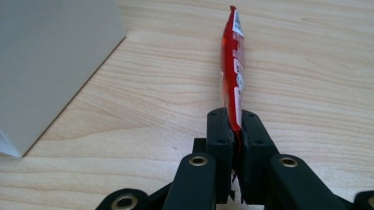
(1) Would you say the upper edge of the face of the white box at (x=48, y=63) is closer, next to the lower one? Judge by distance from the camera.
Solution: yes
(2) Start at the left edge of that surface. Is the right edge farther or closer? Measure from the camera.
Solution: farther
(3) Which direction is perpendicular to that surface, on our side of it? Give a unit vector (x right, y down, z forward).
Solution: [0.94, 0.20, -0.26]
